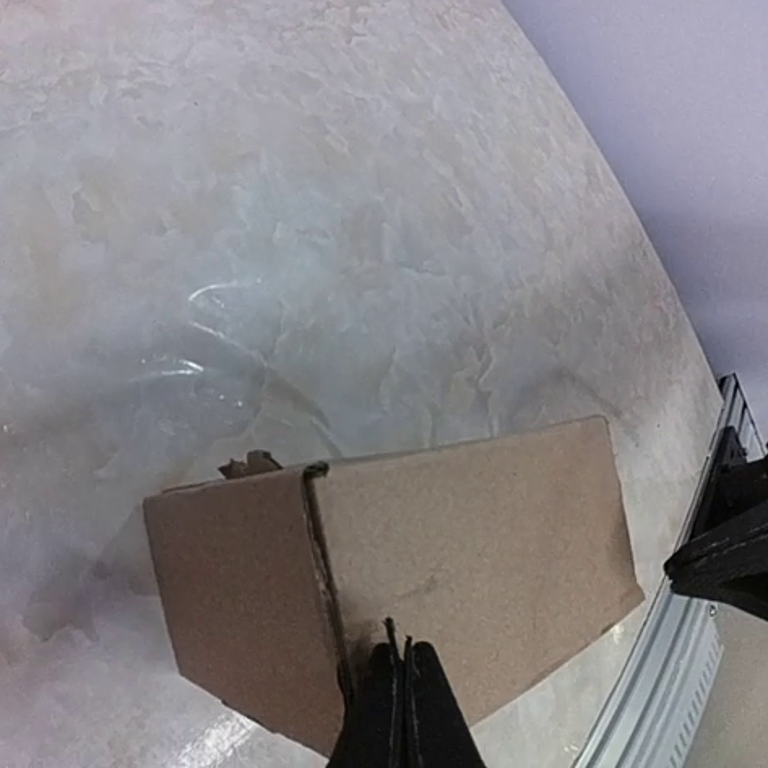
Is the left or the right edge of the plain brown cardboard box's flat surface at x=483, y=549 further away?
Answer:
right
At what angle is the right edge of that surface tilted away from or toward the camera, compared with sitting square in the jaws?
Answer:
39° away
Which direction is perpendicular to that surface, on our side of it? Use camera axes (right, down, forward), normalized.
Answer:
(0.61, -0.24, -0.76)
